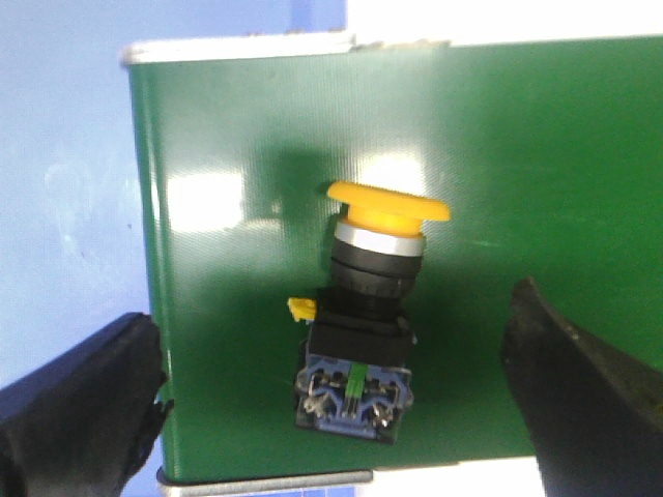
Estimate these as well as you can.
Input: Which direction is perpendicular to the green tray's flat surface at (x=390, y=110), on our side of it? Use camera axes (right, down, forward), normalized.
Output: [0.02, 0.14, -0.99]
